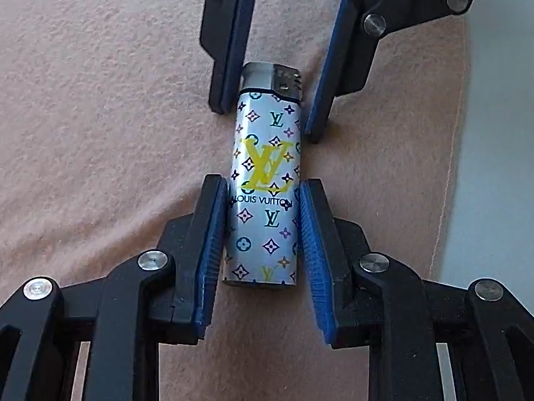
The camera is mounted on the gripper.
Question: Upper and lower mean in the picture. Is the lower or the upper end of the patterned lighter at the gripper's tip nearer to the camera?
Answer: lower

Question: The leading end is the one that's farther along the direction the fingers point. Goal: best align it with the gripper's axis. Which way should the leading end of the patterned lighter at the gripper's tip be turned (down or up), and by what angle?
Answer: turn it 42 deg down

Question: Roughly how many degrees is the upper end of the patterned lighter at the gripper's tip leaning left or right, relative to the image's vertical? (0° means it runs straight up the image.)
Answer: 3 deg right

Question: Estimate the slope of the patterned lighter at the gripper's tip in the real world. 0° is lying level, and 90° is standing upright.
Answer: 2 deg

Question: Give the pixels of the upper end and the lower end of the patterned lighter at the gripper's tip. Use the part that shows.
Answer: (272, 62) and (258, 287)

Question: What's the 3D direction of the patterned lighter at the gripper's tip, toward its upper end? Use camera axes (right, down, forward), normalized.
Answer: [0.05, -0.96, 0.28]

